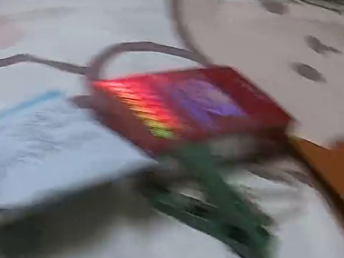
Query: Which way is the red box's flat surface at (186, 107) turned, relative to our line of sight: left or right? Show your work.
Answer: Normal (right, down, forward): [0.17, -0.81, -0.57]
Result: Right.
